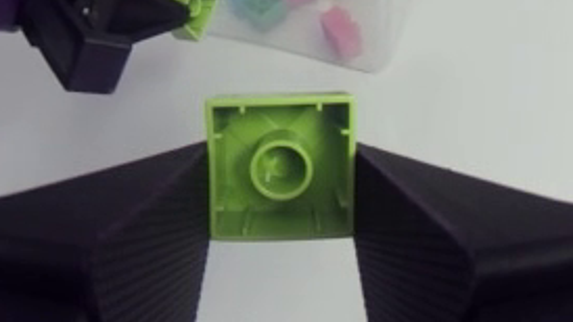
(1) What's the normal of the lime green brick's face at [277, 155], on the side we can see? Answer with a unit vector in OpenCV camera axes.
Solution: [0.02, 0.14, -0.99]
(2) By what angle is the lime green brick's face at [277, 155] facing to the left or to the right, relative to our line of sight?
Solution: 0 deg
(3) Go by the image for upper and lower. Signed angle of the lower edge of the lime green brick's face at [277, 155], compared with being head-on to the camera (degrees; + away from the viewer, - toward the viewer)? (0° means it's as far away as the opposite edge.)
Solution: 8
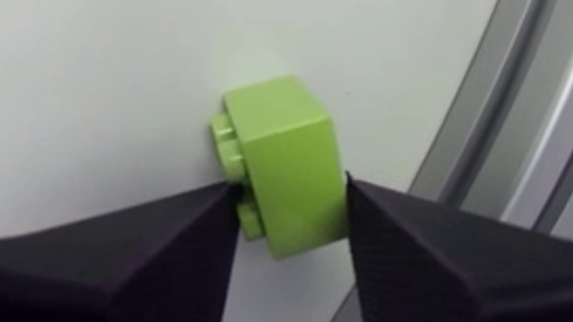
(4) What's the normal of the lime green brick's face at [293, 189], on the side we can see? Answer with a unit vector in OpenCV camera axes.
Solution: [0.17, 0.37, -0.91]
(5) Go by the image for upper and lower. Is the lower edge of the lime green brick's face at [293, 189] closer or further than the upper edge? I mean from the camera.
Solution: Further
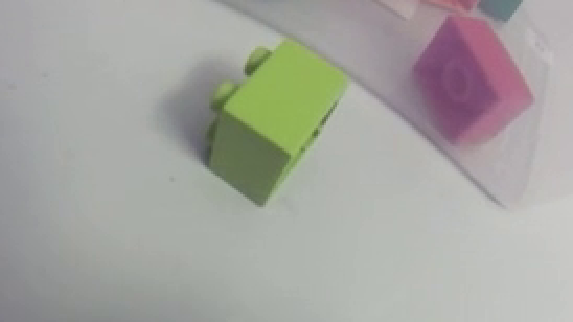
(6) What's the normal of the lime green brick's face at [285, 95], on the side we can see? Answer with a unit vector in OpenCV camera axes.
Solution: [0.28, -0.43, -0.86]
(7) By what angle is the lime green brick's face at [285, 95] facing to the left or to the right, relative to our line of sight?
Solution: 19 deg to the right
